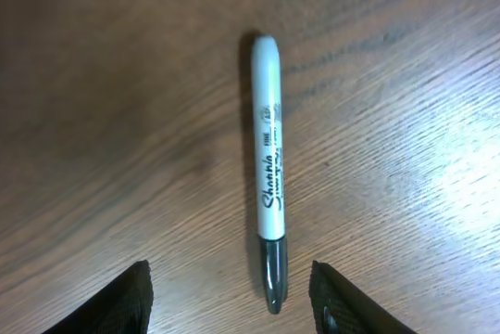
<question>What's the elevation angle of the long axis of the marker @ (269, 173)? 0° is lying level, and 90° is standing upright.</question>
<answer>0 degrees</answer>
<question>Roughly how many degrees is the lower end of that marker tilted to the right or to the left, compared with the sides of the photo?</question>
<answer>to the right by 2 degrees</answer>
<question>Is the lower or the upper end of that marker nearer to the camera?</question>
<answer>the upper end</answer>
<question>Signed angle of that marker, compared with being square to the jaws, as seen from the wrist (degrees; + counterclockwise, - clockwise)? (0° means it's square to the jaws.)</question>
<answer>5</answer>
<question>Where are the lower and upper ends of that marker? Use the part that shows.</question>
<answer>(275, 314) and (264, 36)</answer>
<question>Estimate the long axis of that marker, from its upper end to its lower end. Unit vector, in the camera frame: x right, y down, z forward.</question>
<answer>(0.06, 0.93, 0.36)</answer>
